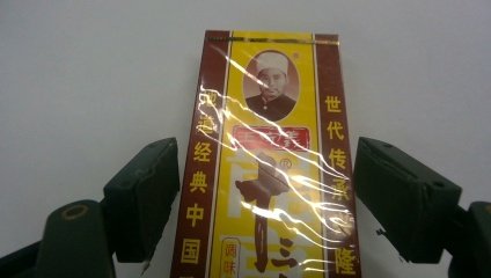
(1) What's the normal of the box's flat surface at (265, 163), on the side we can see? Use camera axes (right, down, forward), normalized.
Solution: x=-0.01, y=-0.31, z=-0.95
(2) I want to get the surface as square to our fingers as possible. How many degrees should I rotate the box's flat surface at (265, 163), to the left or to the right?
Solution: turn it 1 deg to the right
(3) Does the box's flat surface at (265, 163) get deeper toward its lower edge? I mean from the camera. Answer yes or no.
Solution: no
